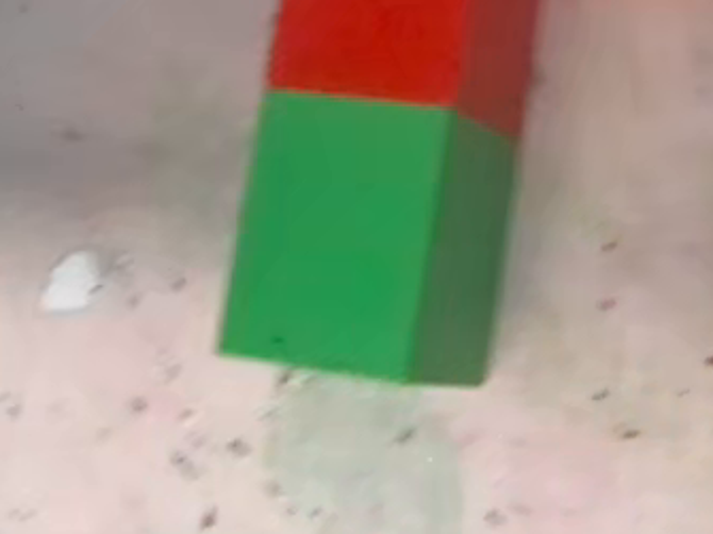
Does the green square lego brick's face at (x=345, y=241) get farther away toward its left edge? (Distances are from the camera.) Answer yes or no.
Yes

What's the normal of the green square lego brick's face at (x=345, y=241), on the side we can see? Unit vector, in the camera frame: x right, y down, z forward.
[-0.43, -0.10, -0.90]

